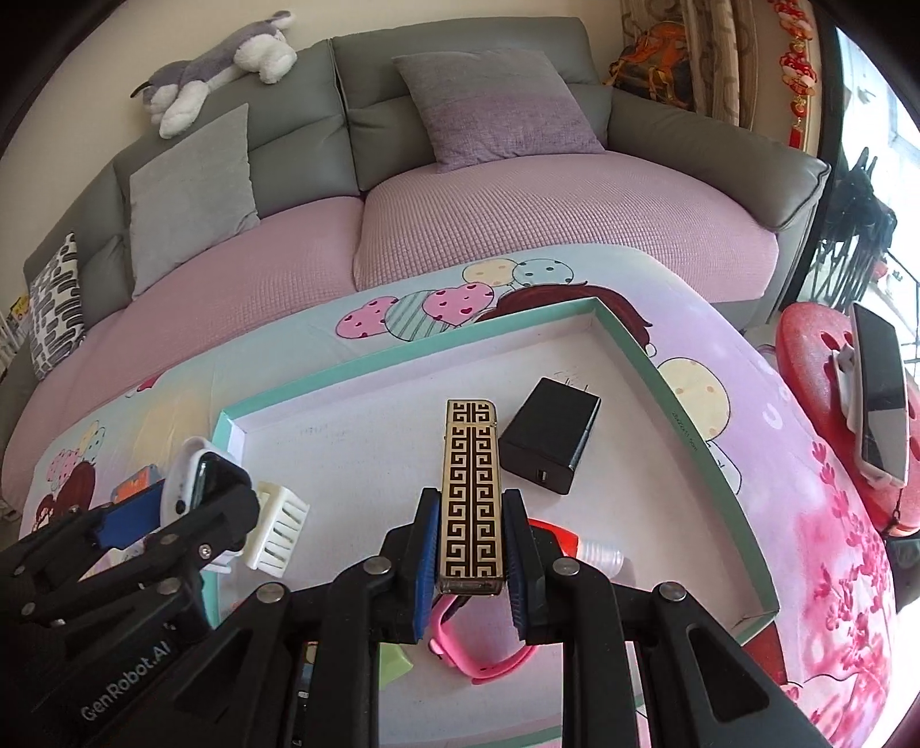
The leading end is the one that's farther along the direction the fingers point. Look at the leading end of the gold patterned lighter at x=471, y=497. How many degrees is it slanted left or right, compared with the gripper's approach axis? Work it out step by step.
Ends: upper x=469, y=399; lower x=473, y=595
Axis, lower to upper (right, down, forward): [0.01, -0.57, 0.82]
Fingers: [0.02, -0.17, 0.99]
Result: left by 1 degree
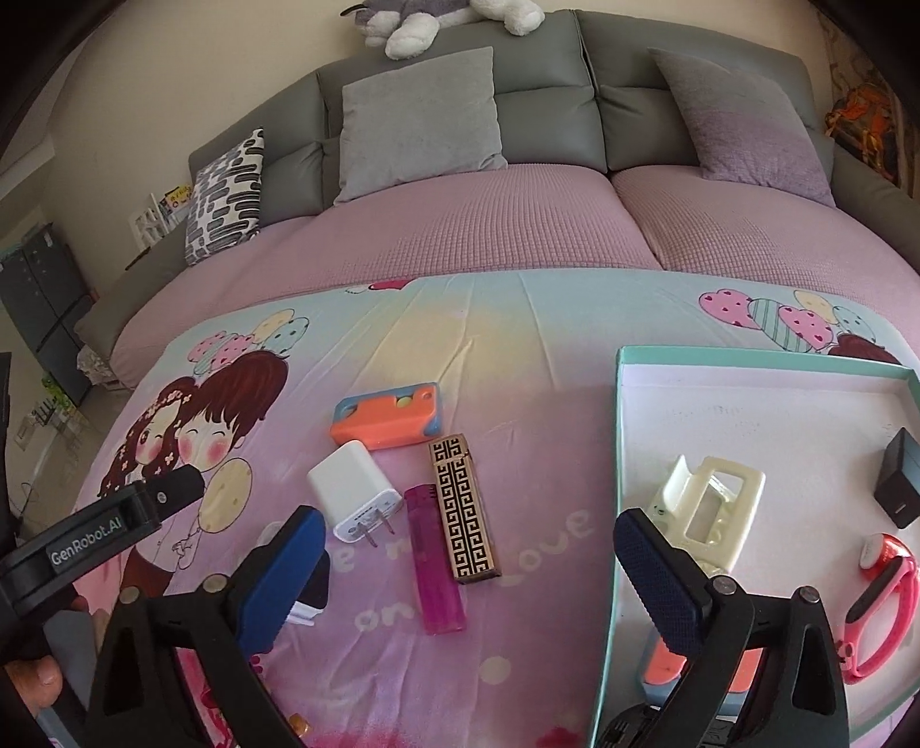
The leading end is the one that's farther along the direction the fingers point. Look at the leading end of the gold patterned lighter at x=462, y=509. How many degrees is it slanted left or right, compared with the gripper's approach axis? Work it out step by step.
Ends: upper x=447, y=435; lower x=477, y=582
Axis, lower to upper (right, down, forward): [-0.17, -0.68, 0.71]
Fingers: [0.02, -0.17, 0.99]
Result: left by 13 degrees
